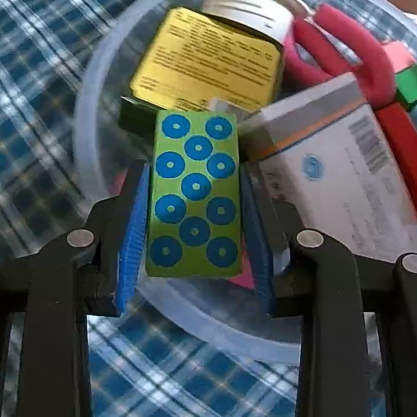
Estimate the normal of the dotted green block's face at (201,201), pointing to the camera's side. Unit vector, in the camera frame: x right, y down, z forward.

[0.09, -0.18, -0.98]

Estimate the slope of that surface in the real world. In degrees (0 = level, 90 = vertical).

5°

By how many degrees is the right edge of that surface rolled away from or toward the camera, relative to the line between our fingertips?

away from the camera by 2°

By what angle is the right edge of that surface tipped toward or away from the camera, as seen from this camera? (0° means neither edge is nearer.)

away from the camera by 4°

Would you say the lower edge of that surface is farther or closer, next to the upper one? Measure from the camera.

closer

